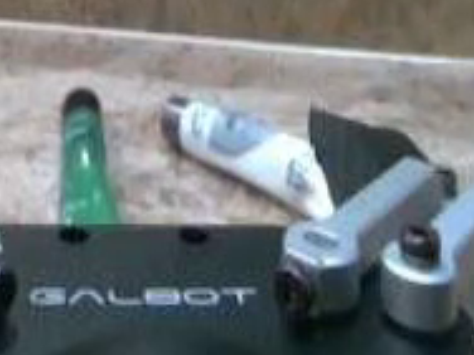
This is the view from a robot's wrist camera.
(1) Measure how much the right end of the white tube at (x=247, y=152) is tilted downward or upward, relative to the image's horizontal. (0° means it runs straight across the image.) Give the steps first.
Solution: Ends: right (x=335, y=197); left (x=163, y=110)
Result: down by 27°
